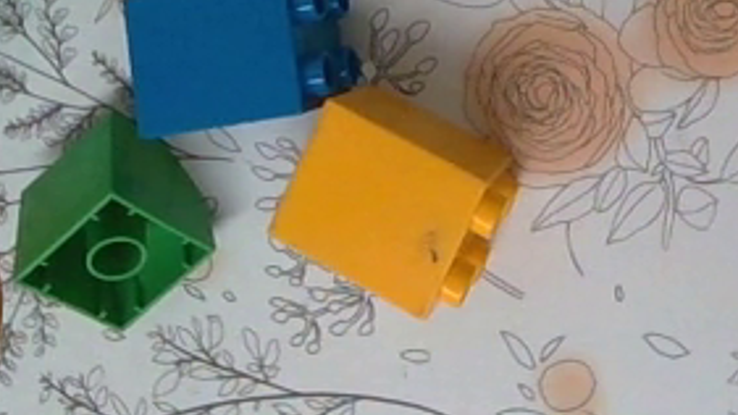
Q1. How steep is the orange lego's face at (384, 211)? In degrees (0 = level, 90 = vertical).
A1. 0 degrees

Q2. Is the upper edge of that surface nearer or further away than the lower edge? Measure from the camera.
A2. nearer

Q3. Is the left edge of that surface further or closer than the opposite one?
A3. further

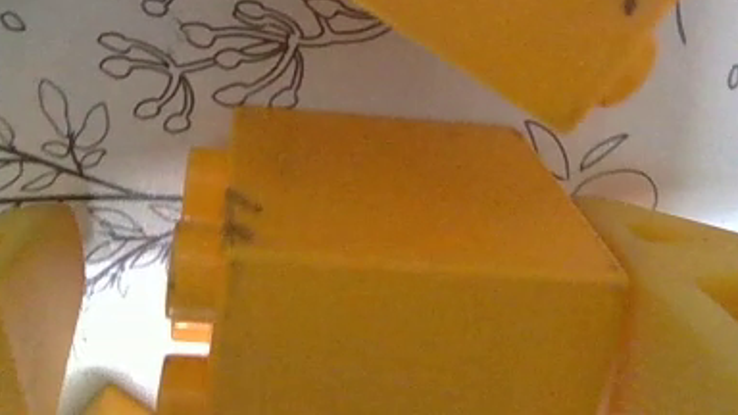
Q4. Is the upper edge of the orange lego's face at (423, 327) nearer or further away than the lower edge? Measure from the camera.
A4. nearer

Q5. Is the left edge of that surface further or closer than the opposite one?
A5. closer

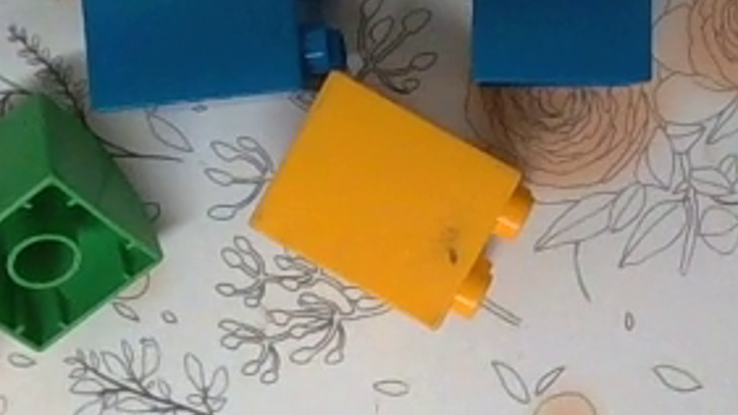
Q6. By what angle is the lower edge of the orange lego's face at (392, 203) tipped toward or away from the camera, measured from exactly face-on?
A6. away by 5 degrees

